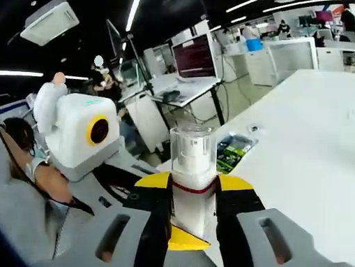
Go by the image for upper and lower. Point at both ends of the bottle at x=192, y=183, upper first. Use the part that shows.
x=192, y=125 and x=192, y=239
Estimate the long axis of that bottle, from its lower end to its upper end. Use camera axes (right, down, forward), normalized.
(-0.02, -0.98, -0.21)
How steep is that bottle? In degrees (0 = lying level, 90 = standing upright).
64 degrees
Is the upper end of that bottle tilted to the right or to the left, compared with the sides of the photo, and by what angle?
0 degrees
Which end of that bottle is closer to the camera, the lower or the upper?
the upper end
